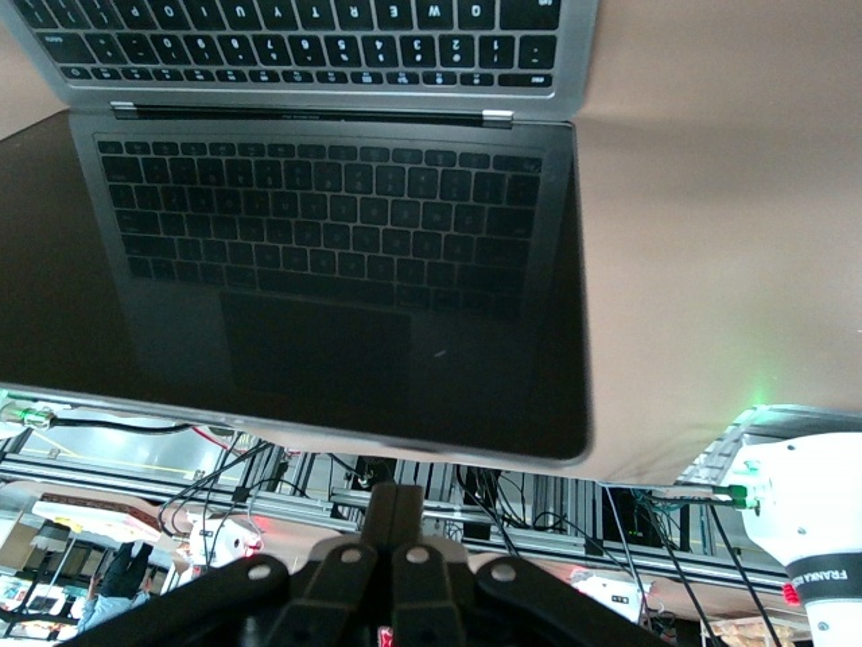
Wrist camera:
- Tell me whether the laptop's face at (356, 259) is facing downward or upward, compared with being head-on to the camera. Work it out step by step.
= Normal (right, down, forward): (-0.05, -0.66, -0.75)
Result: up
